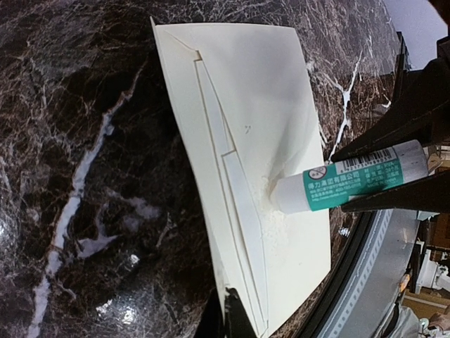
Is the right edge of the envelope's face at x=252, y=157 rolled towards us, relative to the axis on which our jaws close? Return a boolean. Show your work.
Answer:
Normal (right, down, forward): (0.60, 0.03, -0.80)
Line between the fingertips: (1.00, -0.02, 0.01)
Result: False
